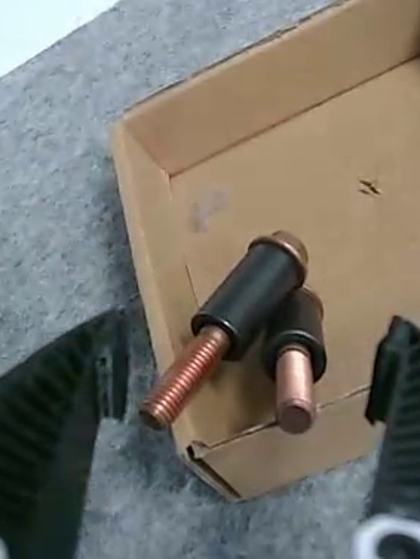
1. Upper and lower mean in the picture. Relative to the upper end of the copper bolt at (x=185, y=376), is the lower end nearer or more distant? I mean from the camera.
nearer
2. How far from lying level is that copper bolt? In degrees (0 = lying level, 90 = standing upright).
18 degrees
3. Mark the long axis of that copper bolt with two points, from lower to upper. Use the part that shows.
(x=145, y=423) and (x=223, y=331)
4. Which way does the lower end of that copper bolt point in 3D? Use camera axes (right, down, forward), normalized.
[-0.55, 0.58, -0.60]
